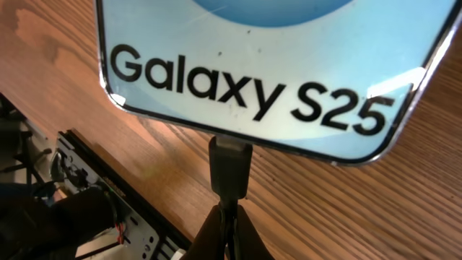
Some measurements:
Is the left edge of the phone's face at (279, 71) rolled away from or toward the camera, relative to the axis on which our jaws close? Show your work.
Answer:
Normal (right, down, forward): x=-0.21, y=0.36, z=-0.91
Line between the fingertips: x=1.00, y=0.01, z=0.00
Result: Away.
